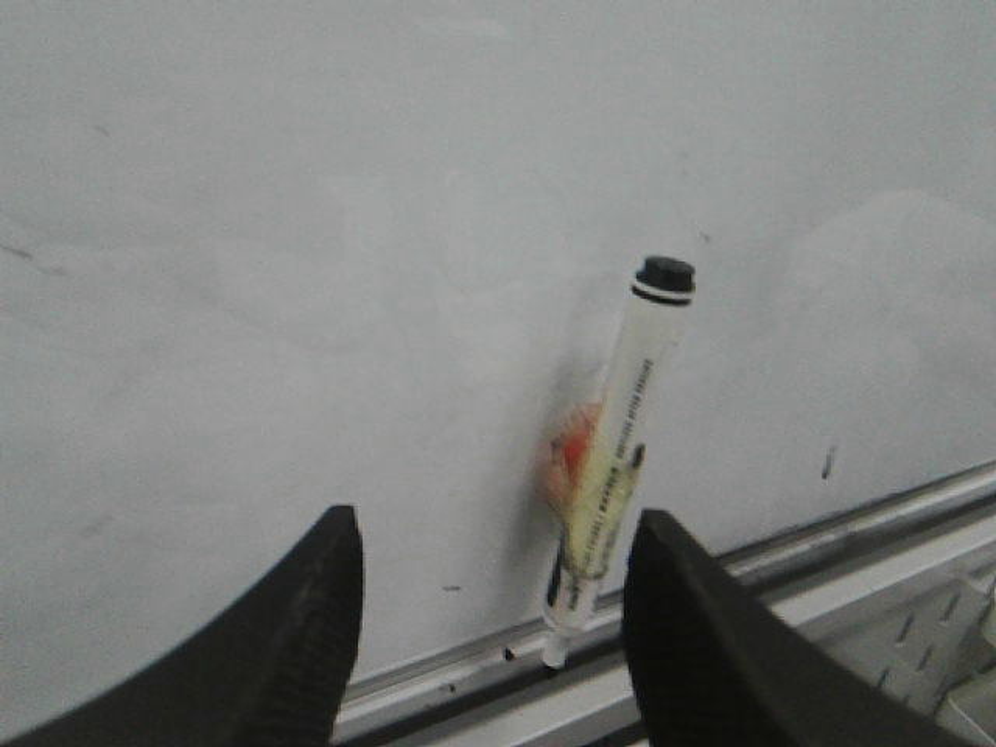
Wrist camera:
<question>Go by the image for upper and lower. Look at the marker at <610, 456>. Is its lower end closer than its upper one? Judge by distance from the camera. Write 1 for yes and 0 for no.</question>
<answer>0</answer>
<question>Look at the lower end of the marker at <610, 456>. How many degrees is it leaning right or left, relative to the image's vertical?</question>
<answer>16° left</answer>
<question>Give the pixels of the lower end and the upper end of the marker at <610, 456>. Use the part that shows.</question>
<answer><550, 667> and <668, 257></answer>
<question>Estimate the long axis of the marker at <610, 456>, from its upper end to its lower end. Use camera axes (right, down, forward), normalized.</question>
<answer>[-0.19, 0.88, 0.43]</answer>
